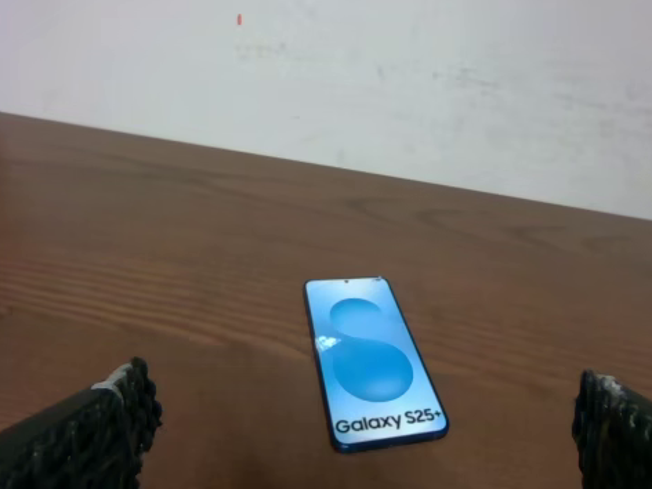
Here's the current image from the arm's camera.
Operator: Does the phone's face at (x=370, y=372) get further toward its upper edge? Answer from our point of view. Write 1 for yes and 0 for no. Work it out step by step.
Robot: Normal (right, down, forward): x=0.08, y=-0.83, z=-0.55
Result: 1
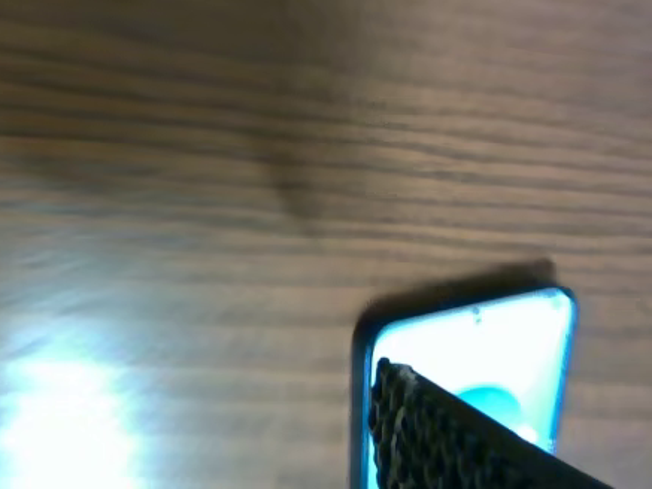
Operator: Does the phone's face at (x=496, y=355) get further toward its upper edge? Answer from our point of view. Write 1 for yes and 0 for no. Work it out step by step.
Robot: Normal (right, down, forward): x=0.48, y=0.28, z=-0.83
Result: 0
